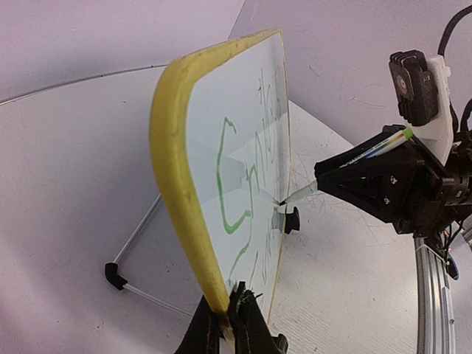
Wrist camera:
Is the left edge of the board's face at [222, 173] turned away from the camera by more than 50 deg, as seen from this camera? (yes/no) No.
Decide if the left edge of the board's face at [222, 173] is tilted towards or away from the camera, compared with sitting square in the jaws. Towards.
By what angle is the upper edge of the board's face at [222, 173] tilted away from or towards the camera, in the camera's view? 3 deg towards.
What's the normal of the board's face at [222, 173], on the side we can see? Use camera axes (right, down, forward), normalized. (0.96, 0.02, -0.28)
